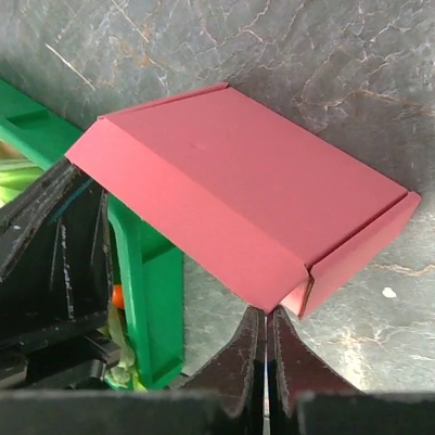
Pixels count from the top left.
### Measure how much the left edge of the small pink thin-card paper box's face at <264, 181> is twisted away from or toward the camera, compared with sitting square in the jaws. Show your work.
Normal (right, down, forward): x=0.12, y=-0.77, z=-0.63
Line between the fingertips: x=0.99, y=-0.01, z=-0.12
Result: 11° toward

